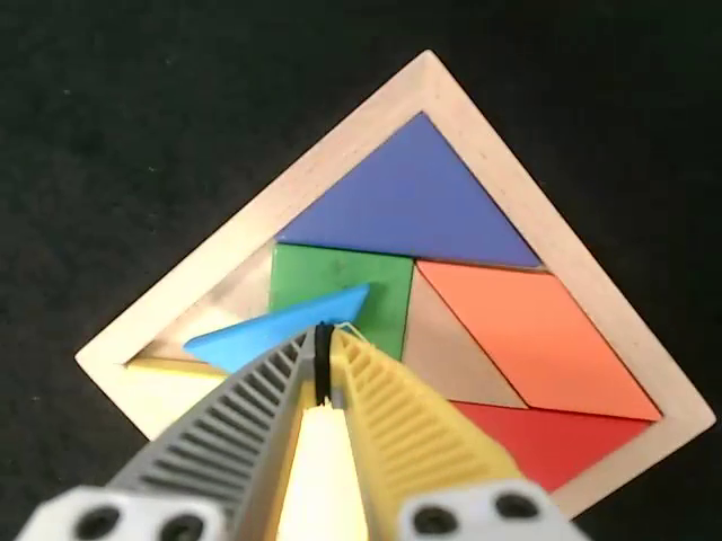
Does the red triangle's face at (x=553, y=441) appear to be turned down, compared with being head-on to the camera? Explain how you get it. Normal (right, down, forward): (-0.04, 0.22, -0.98)
Result: yes
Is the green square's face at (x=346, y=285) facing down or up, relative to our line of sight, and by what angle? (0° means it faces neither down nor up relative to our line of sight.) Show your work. Normal (right, down, forward): (-0.01, 0.23, -0.97)
Result: 15° down
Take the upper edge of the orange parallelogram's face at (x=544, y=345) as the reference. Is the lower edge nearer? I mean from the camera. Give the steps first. Normal (right, down, forward): (-0.03, 0.24, -0.97)
Result: no
